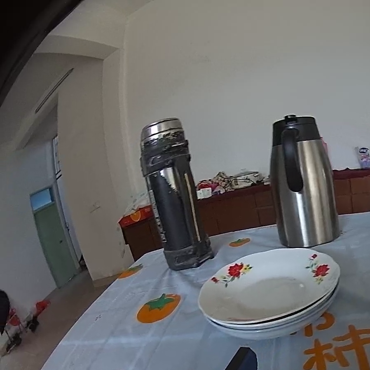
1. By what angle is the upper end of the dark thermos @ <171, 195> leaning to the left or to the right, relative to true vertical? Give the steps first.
Ends: upper <160, 120>; lower <191, 269>
Axis, lower to upper (right, down, forward): x=-0.24, y=-0.97, z=0.01
Up: x=-0.26, y=-0.97, z=-0.01
Result: 1° to the right
